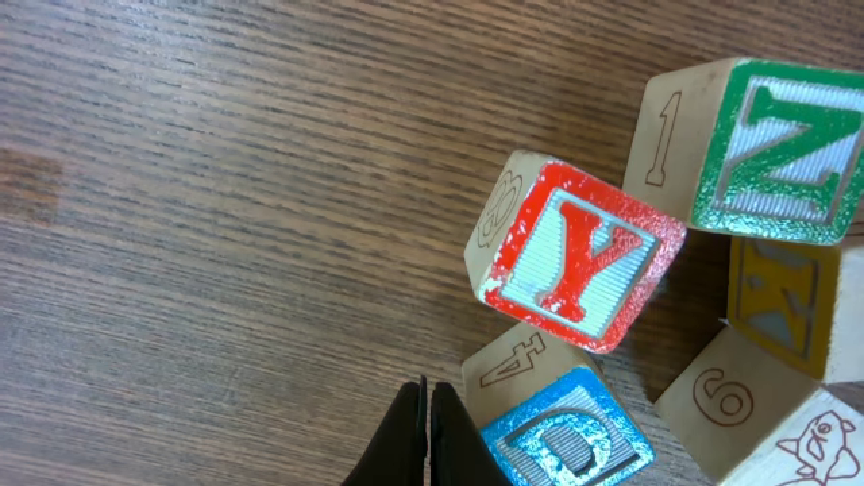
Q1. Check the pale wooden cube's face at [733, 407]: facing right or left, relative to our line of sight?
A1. Left

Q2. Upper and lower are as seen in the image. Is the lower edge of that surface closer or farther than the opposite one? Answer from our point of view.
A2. Closer

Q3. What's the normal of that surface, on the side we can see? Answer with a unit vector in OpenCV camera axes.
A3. x=-0.83, y=-0.54, z=-0.13

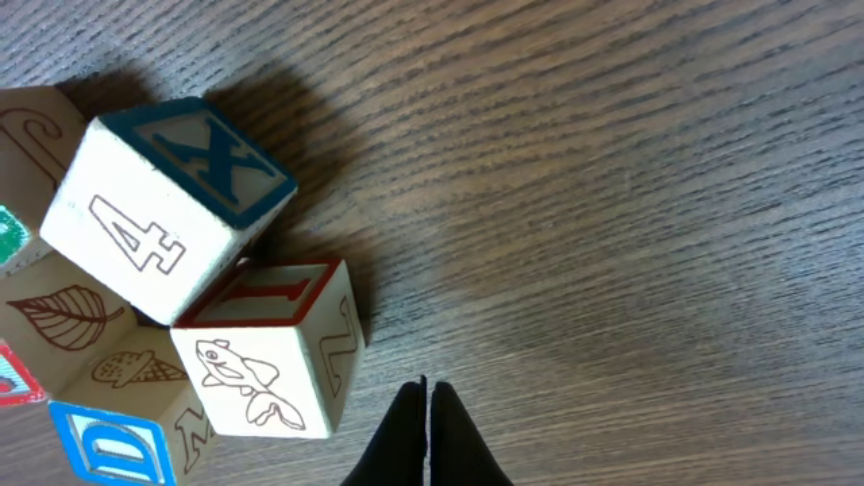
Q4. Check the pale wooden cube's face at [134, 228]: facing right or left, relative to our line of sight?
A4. Left

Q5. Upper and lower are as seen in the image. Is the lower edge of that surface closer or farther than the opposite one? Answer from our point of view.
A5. Farther

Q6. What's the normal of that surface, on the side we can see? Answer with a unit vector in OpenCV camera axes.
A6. x=-0.11, y=0.42, z=-0.90

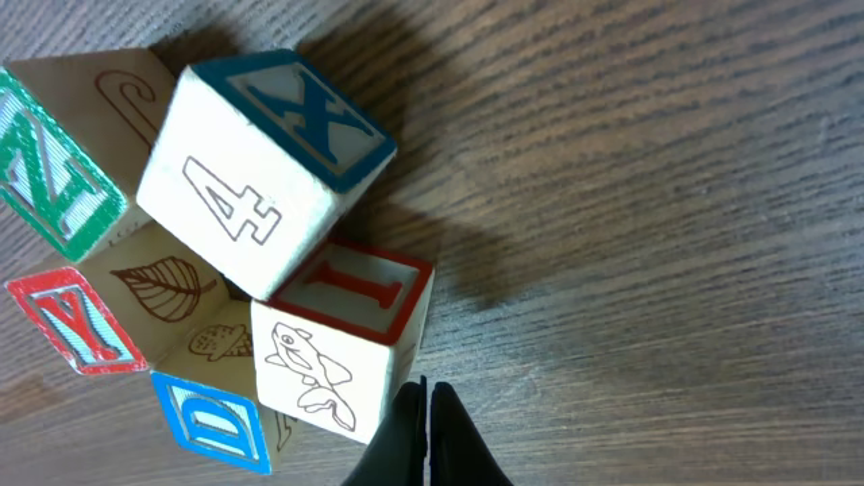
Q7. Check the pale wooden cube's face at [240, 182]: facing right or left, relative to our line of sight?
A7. Left

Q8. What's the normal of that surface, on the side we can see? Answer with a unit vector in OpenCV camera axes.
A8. x=-0.24, y=0.46, z=-0.85

